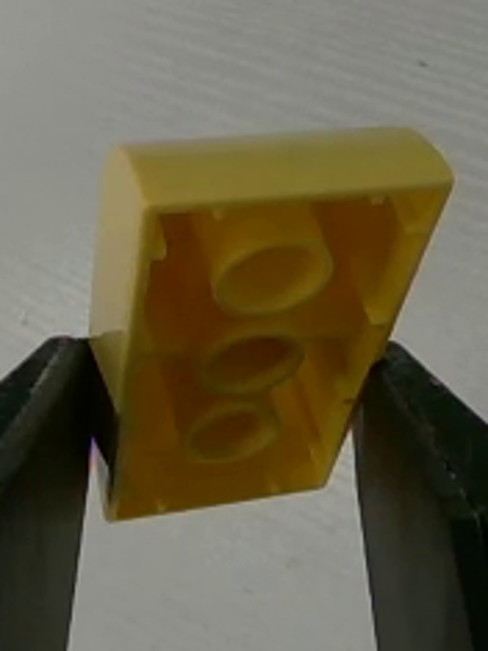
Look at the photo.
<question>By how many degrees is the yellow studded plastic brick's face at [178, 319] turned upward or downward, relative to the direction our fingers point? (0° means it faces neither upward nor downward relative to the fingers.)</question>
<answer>3 degrees up.</answer>
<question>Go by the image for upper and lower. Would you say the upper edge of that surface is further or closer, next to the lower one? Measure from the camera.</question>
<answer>Closer.</answer>
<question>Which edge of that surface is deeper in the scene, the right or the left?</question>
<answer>Right.</answer>
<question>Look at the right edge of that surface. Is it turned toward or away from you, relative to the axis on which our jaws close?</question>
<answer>Away.</answer>
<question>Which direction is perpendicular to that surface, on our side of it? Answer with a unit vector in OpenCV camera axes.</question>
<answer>(0.28, 0.75, -0.59)</answer>
